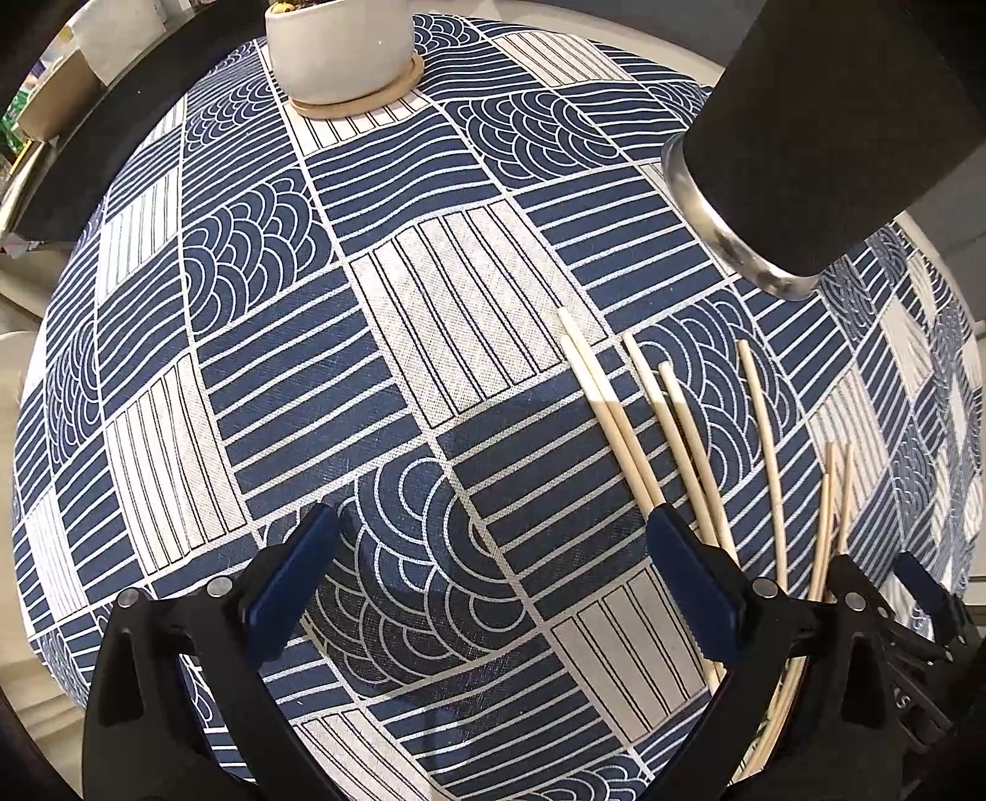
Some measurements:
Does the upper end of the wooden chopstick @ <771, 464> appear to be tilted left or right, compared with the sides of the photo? left
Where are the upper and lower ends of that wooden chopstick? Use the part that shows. <741, 339> and <781, 592>
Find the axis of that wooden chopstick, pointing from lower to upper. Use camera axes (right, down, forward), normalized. x=-0.18, y=-0.97, z=0.18
